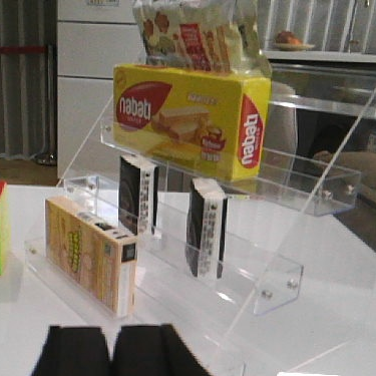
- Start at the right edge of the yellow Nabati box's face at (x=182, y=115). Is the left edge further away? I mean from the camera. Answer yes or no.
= Yes
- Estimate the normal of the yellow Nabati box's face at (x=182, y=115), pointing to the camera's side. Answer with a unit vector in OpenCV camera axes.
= [-0.73, 0.16, -0.66]
